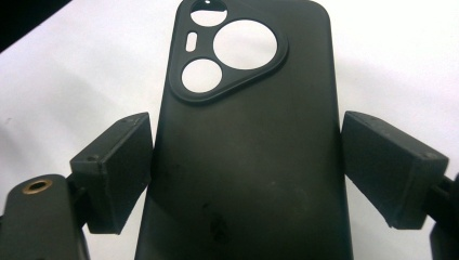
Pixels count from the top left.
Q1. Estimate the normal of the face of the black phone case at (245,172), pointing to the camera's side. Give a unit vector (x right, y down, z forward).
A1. [-0.03, -0.26, -0.96]

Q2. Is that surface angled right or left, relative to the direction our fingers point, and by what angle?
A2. left by 3°

